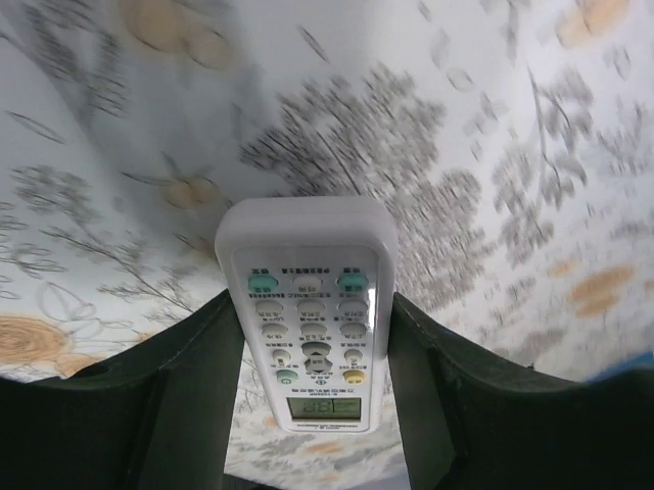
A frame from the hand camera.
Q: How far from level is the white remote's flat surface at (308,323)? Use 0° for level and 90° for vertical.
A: 15°
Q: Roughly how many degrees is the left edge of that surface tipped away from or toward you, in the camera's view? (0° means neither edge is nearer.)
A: 4° away
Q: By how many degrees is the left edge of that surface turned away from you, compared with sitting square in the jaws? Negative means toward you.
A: 1
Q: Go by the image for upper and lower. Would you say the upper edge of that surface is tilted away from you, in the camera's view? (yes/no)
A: No
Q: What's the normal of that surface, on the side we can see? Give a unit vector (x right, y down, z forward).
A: (-0.01, 0.70, -0.72)
